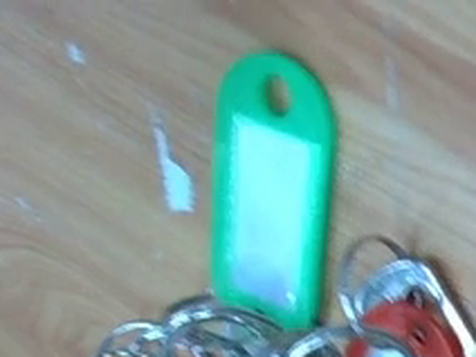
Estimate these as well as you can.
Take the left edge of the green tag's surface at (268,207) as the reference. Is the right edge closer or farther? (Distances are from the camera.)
closer
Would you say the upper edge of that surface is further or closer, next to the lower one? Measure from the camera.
closer
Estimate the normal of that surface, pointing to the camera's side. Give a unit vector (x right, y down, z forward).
(-0.70, 0.10, -0.71)
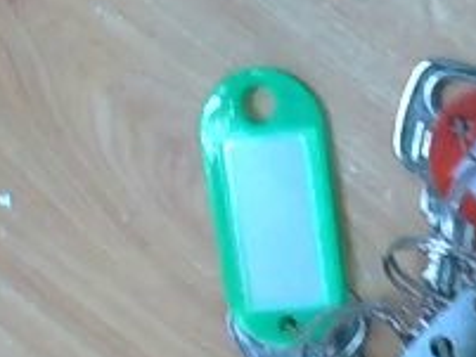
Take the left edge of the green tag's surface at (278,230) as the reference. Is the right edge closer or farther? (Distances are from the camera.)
closer
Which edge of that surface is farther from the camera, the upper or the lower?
lower
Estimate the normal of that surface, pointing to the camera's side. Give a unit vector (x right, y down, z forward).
(-0.35, 0.09, -0.93)
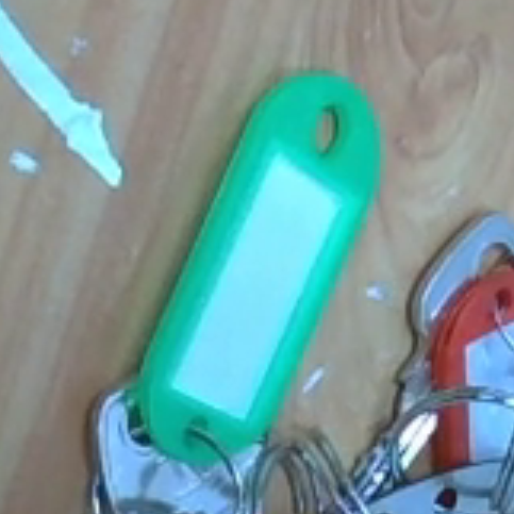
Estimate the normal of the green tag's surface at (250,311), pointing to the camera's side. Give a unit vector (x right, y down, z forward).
(0.55, 0.20, -0.81)
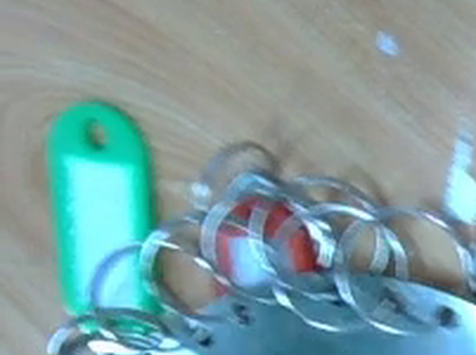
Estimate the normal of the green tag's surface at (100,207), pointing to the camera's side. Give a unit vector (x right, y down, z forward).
(-0.62, 0.06, -0.78)
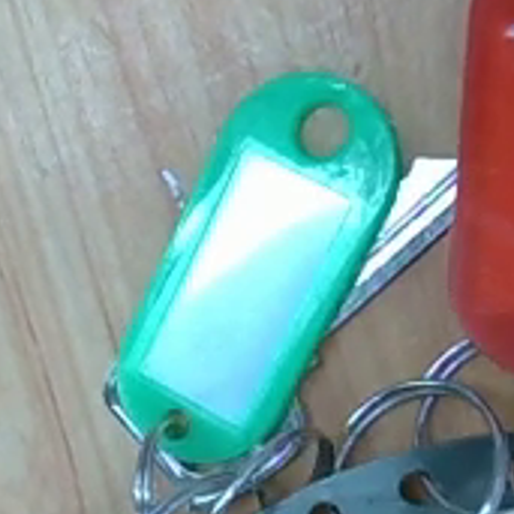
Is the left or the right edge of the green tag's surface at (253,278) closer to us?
right
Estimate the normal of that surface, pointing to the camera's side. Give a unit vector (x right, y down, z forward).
(-0.21, -0.01, -0.98)
